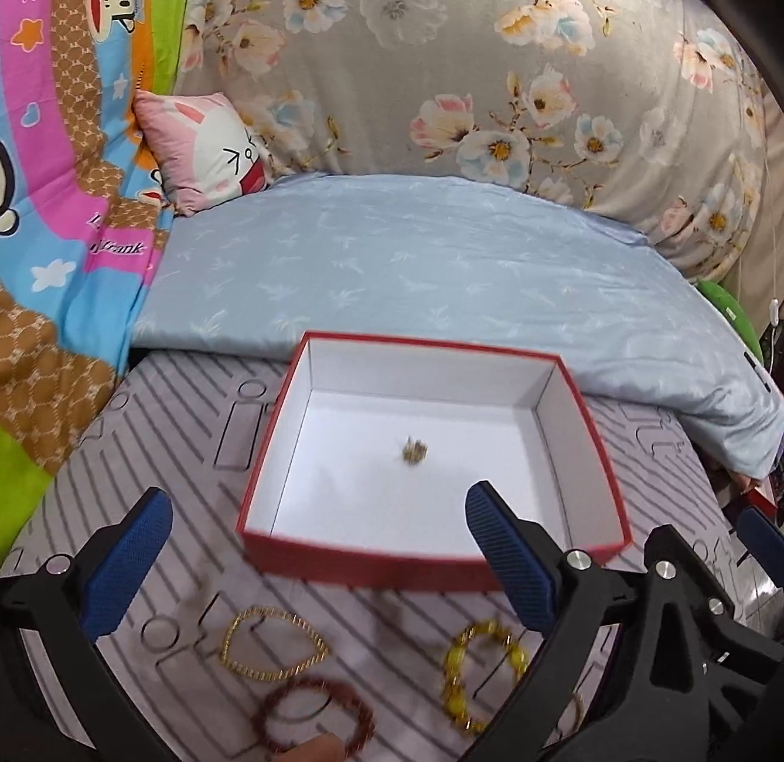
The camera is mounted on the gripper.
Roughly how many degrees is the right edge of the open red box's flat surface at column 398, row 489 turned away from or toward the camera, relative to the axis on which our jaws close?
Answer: 3 degrees toward
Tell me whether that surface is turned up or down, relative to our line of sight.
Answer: up
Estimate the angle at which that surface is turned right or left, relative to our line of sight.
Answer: 10 degrees right
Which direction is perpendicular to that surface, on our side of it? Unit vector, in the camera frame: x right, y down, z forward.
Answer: (0.10, -0.76, -0.65)
